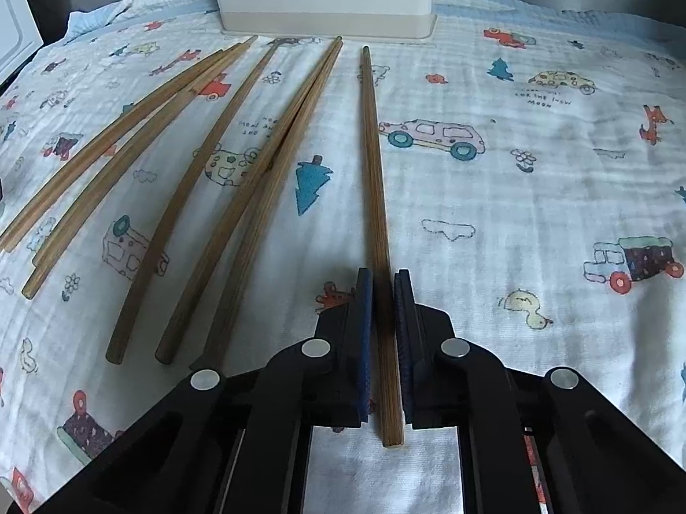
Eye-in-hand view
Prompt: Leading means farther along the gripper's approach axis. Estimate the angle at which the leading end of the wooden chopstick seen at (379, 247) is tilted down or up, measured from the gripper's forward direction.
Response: 36 degrees up

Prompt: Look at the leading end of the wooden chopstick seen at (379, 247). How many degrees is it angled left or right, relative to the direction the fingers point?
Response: 4 degrees left

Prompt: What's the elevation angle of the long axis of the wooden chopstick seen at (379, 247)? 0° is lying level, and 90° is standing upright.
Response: 0 degrees

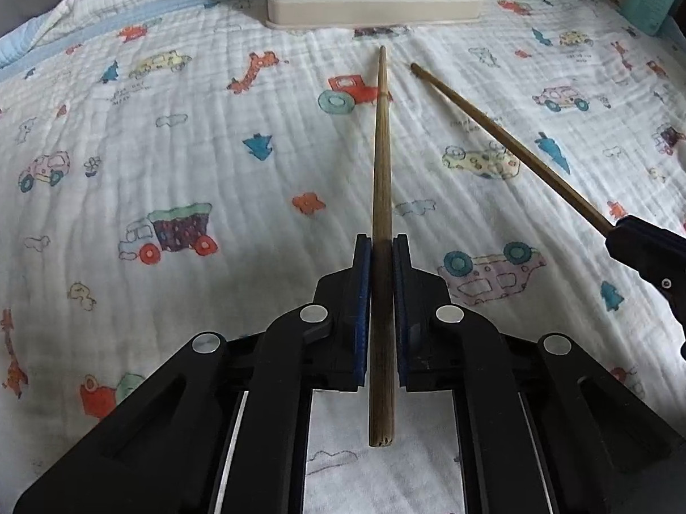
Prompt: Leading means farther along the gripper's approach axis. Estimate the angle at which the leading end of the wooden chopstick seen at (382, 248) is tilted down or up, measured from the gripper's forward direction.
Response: 26 degrees up

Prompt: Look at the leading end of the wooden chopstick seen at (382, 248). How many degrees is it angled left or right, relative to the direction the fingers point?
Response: 0 degrees

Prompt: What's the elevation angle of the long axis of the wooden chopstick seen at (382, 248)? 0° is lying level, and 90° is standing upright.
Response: 11 degrees

